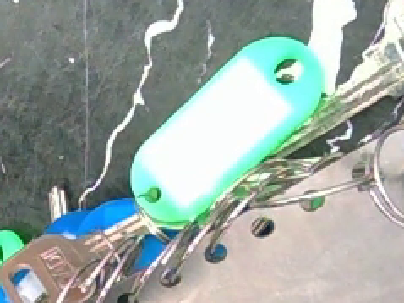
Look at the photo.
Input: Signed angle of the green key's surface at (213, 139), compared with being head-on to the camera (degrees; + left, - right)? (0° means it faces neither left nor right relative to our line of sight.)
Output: 13
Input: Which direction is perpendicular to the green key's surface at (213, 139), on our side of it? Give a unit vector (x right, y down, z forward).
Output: x=-0.23, y=-0.10, z=-0.97
